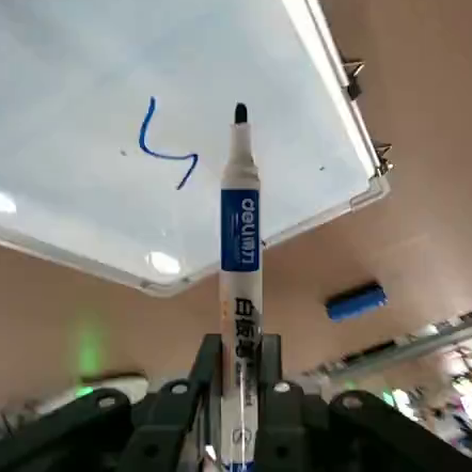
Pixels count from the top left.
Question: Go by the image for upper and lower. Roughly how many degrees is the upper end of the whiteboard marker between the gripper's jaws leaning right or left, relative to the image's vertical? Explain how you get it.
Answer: Ends: upper (239, 104); lower (241, 470)
Result: 0 deg

